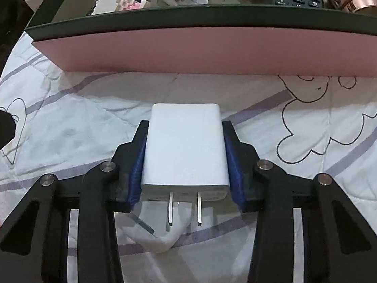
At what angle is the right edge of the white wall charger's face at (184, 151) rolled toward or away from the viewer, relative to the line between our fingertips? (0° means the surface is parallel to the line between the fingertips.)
away from the viewer by 1 deg
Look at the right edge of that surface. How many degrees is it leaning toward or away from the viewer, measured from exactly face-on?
away from the viewer by 1 deg
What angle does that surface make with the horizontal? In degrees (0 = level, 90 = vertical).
25 deg
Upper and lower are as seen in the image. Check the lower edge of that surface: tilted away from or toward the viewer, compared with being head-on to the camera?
toward the viewer
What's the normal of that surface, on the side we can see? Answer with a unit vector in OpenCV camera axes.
[0.03, -0.56, -0.83]
